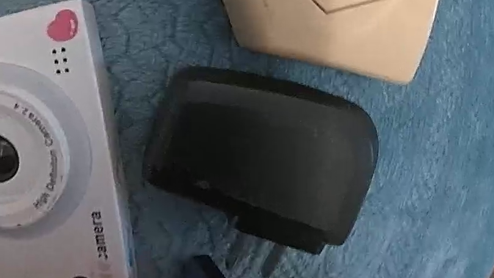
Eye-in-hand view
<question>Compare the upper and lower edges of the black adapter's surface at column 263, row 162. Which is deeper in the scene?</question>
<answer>the lower edge</answer>
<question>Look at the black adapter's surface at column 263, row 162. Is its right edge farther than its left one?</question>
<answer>yes</answer>
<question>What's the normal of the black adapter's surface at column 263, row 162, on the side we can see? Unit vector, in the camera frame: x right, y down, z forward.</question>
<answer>(0.21, 0.21, -0.95)</answer>
